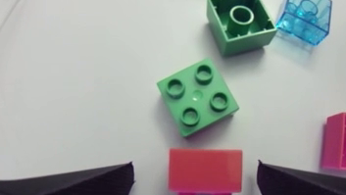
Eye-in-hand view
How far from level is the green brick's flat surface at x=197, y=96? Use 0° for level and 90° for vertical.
2°

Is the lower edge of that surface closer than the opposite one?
yes

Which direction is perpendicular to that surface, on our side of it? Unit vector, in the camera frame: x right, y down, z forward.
x=-0.08, y=-0.24, z=-0.97

